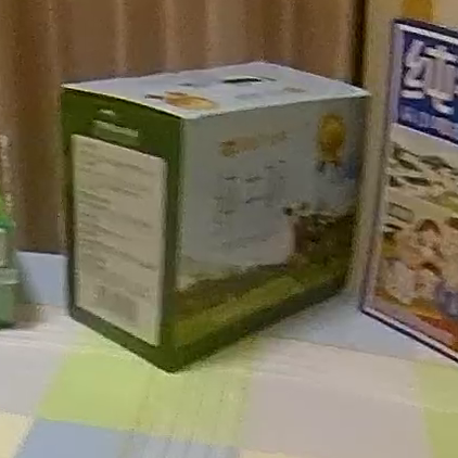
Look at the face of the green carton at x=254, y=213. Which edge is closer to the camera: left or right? Left.
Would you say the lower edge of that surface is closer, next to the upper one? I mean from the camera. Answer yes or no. No.
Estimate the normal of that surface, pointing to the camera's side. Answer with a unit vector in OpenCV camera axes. (0.77, 0.29, -0.56)
